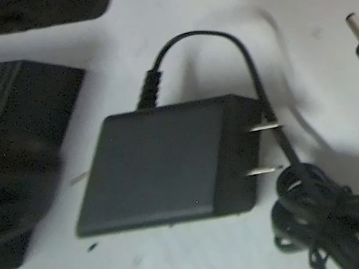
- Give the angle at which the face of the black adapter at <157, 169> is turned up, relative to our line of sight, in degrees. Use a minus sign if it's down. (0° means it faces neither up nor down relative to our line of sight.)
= 4
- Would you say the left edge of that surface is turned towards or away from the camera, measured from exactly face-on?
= away
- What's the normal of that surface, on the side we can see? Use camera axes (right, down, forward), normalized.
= x=-0.61, y=-0.10, z=-0.79
